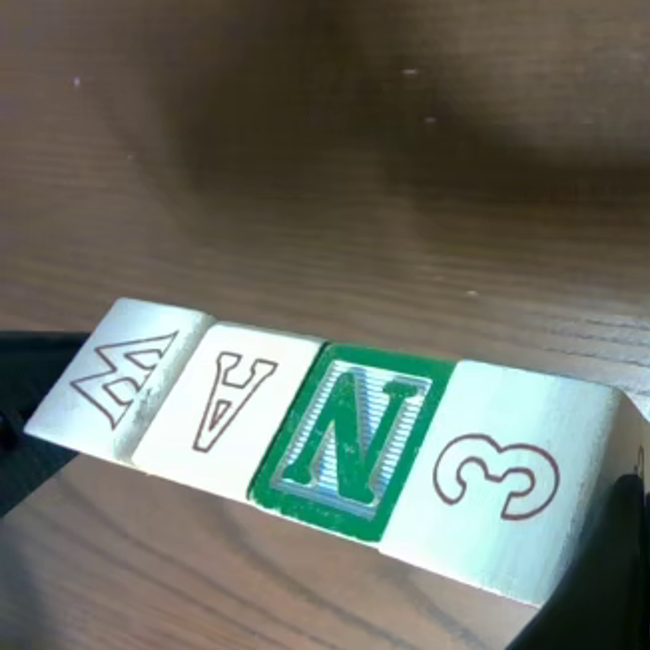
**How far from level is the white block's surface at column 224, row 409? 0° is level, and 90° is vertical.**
35 degrees

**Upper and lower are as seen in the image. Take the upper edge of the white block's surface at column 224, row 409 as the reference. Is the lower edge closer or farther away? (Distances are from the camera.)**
closer

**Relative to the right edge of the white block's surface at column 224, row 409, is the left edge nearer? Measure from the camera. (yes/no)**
no

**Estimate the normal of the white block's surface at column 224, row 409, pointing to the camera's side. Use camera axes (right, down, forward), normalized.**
x=-0.59, y=-0.46, z=-0.66

